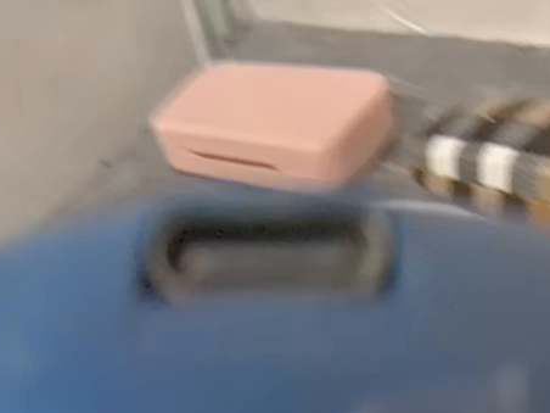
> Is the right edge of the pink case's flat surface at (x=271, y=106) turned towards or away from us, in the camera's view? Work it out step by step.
Normal (right, down, forward): [-0.34, -0.82, -0.47]
Result: towards
